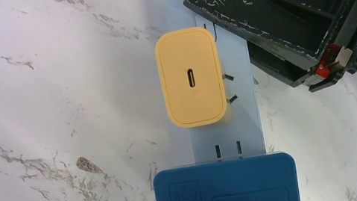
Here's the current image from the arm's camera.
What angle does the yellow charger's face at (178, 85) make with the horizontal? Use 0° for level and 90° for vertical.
27 degrees

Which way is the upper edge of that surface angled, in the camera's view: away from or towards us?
Away

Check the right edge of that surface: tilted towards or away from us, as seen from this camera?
Towards

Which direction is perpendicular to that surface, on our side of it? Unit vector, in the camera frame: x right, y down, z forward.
(-0.22, -0.12, -0.97)

